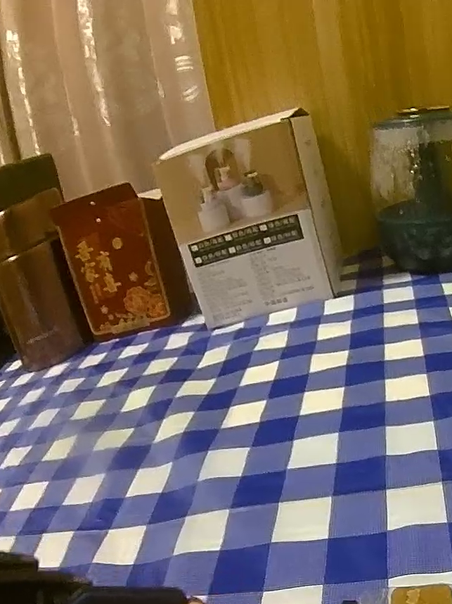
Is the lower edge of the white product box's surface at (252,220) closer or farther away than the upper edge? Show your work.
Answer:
Normal (right, down, forward): x=-0.26, y=0.36, z=-0.90
Result: farther away
